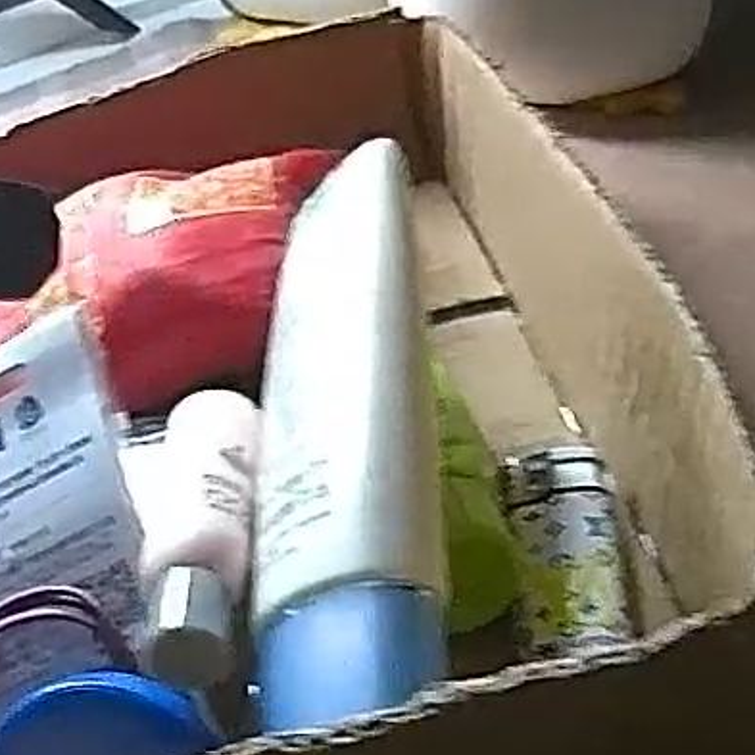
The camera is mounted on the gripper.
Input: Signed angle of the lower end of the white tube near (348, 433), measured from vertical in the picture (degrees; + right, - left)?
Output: 1
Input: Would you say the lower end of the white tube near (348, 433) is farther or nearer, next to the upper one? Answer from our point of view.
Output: Nearer.
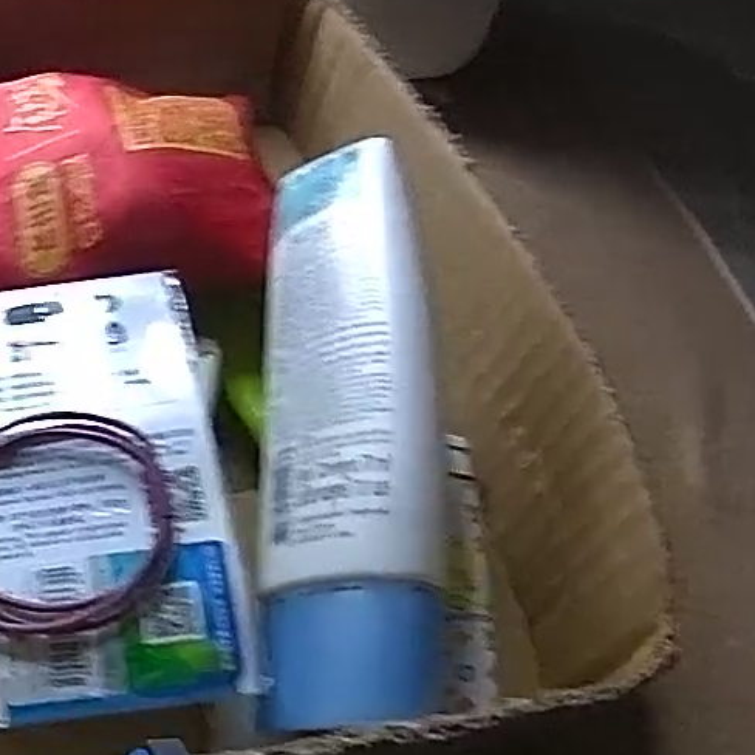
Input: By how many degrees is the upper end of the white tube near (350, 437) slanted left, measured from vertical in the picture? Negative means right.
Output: 2
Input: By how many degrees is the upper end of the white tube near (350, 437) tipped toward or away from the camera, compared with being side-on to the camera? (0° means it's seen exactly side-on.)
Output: 27 deg away from the camera.
